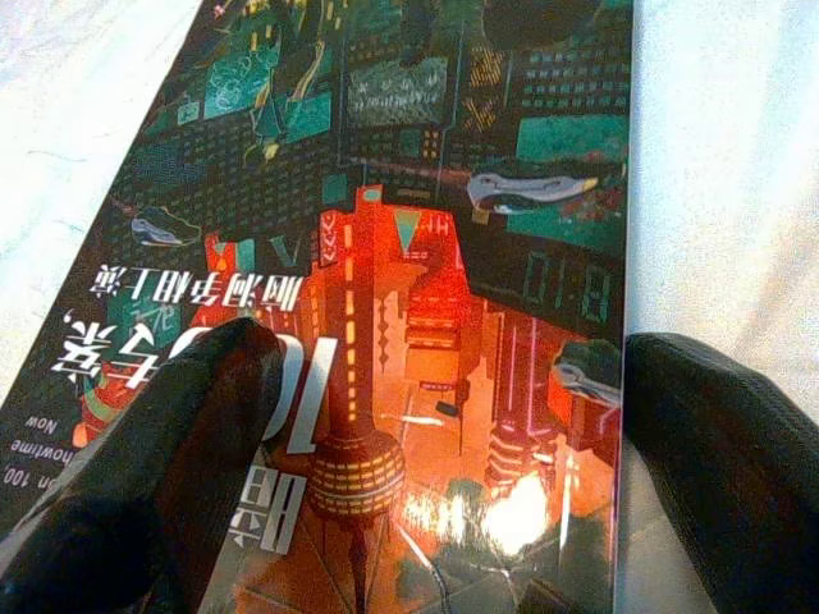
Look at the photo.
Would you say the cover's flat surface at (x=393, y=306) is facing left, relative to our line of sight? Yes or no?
Yes

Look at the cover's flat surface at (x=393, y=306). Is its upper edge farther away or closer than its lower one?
Farther away

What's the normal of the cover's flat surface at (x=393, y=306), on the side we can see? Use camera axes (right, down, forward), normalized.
x=-0.31, y=-0.38, z=-0.88

